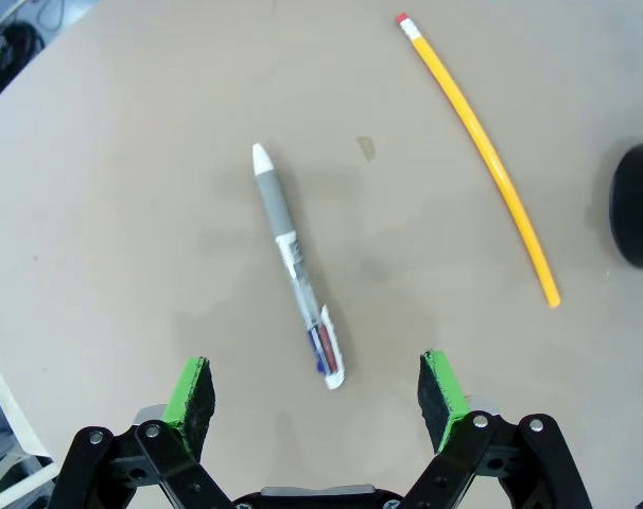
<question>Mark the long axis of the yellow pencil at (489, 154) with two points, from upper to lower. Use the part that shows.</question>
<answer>(398, 14) and (556, 307)</answer>
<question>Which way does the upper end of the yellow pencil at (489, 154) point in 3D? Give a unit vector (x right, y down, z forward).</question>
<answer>x=-0.50, y=-0.86, z=-0.08</answer>
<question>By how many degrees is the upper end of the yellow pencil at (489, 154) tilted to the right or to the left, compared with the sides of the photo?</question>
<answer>Left by 28 degrees.</answer>
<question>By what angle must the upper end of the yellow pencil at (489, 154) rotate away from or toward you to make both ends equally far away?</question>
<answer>Turn it away from me by 5 degrees.</answer>
